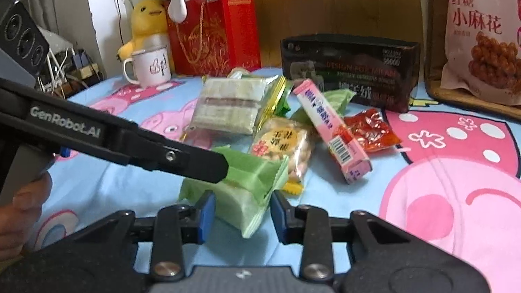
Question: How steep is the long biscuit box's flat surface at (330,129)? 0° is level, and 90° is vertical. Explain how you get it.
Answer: Normal (right, down, forward): [-0.57, -0.46, -0.68]
Up: [-0.11, -0.84, -0.53]
Result: 36 deg

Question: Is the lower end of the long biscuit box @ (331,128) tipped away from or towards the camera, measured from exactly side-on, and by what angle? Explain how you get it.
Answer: Ends: lower (362,177); upper (297,80)
Axis, upper to lower (right, down, forward): [0.25, 0.69, -0.68]
Result: 41 deg towards

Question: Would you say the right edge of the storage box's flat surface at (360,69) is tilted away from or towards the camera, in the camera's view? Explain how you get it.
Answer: Normal (right, down, forward): [-0.49, 0.44, -0.75]
Result: towards

